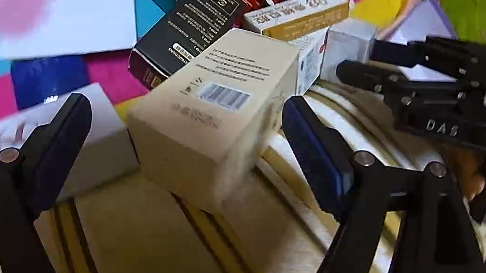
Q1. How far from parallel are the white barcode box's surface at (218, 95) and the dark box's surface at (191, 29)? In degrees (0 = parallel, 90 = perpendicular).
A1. 35°

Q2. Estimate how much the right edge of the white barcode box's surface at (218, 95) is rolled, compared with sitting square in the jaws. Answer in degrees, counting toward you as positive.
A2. 1

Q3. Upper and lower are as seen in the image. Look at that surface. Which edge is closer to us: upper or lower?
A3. lower

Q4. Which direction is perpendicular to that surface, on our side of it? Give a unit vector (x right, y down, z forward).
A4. [0.12, -0.60, -0.79]

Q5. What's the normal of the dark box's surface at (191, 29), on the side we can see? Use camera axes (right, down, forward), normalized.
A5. [0.46, -0.12, -0.88]

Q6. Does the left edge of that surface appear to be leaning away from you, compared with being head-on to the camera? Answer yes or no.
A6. no

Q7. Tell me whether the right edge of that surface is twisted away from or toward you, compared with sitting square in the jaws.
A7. away

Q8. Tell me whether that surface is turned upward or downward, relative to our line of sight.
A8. up

